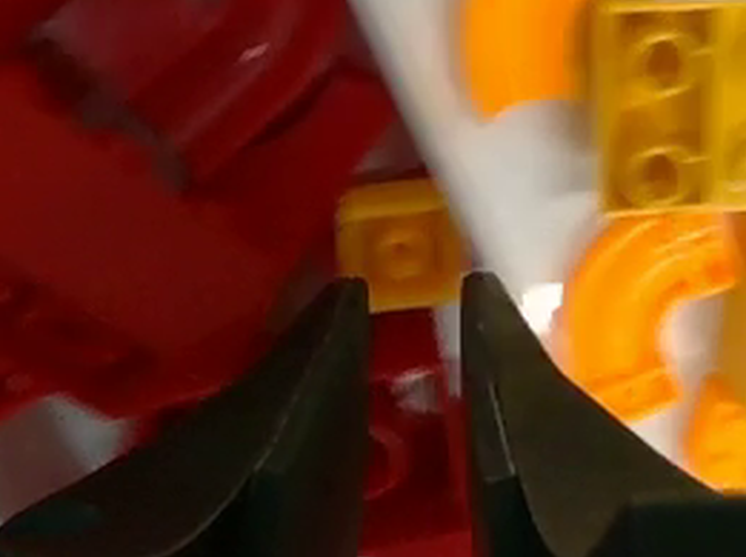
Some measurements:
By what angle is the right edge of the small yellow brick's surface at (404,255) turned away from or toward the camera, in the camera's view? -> toward by 2°
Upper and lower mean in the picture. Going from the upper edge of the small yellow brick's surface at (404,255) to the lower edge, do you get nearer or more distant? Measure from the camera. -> more distant
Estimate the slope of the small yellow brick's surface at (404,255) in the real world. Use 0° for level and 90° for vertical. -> 4°
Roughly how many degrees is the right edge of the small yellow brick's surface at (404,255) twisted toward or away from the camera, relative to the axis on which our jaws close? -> away by 1°
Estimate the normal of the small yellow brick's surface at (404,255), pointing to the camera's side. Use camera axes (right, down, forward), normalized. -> x=-0.06, y=0.43, z=-0.90
